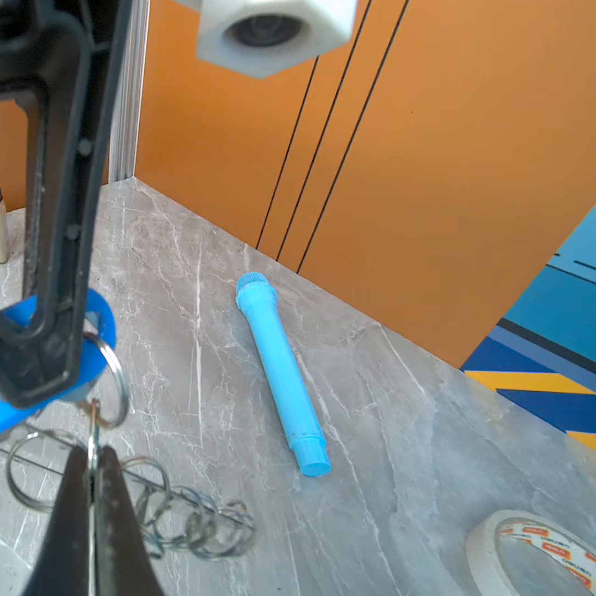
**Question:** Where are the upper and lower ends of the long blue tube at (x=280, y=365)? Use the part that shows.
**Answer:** (x=248, y=272) and (x=318, y=476)

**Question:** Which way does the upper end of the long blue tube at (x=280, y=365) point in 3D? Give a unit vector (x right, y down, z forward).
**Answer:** [-0.29, -0.69, 0.66]

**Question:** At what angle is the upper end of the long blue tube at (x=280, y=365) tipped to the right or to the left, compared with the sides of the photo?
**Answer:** Left by 19 deg.

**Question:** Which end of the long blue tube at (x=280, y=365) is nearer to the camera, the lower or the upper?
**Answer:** Lower.

